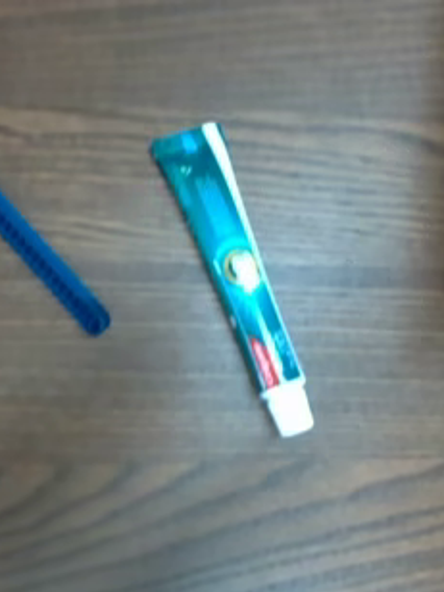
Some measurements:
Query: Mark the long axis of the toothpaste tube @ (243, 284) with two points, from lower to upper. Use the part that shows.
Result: (297, 433) and (186, 129)
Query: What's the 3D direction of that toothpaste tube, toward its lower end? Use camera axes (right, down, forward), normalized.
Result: [0.34, 0.93, -0.13]
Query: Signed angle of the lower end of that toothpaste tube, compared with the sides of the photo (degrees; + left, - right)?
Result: -20
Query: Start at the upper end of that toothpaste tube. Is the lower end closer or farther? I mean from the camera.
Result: closer
